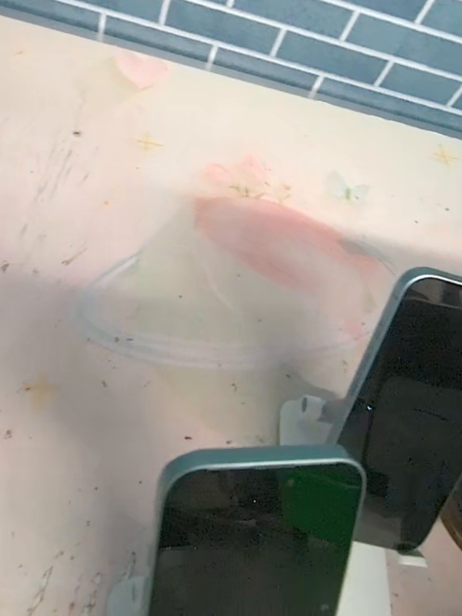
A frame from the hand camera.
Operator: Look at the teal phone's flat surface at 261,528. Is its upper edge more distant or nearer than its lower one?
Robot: Nearer.
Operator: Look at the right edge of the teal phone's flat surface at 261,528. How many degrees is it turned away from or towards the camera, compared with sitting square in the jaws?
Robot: 13 deg away.
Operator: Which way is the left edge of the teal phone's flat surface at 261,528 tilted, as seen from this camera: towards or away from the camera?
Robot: Towards.
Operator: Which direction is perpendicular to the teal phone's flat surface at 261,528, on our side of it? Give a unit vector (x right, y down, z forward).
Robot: (0.28, 0.48, -0.83)
